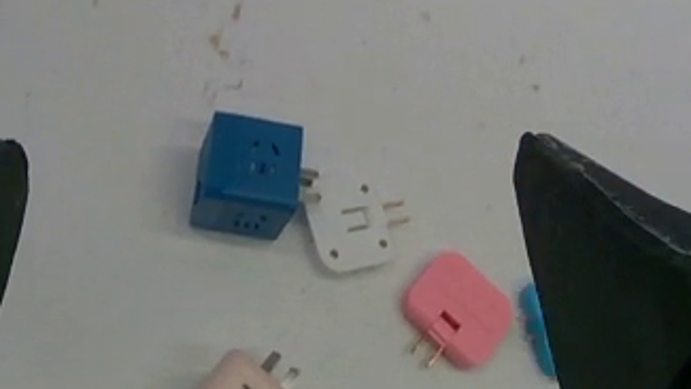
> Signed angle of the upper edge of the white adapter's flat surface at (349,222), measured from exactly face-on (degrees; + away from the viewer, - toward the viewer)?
22
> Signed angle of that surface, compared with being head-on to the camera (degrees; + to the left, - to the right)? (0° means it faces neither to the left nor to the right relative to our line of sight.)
-21
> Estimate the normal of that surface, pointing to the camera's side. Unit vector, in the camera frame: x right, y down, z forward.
[0.32, -0.39, -0.86]
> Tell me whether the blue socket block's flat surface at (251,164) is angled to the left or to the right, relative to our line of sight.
to the right
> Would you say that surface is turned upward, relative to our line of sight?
yes
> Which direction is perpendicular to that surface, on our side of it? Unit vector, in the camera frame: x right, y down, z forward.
[0.31, -0.37, -0.88]
